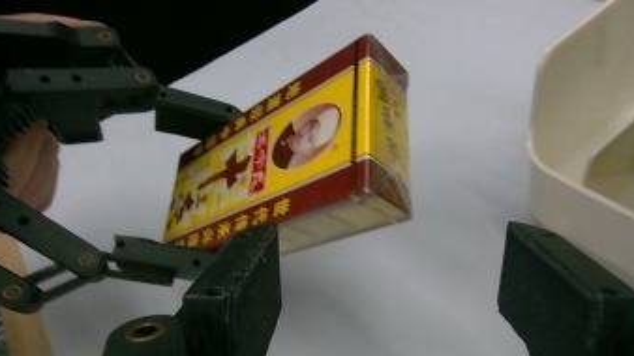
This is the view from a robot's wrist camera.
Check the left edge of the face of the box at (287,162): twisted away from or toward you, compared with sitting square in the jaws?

away from me

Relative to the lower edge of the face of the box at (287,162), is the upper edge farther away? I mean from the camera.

yes

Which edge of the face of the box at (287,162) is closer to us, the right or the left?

the right edge

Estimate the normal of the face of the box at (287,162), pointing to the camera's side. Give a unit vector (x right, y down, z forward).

x=-0.69, y=-0.36, z=-0.62

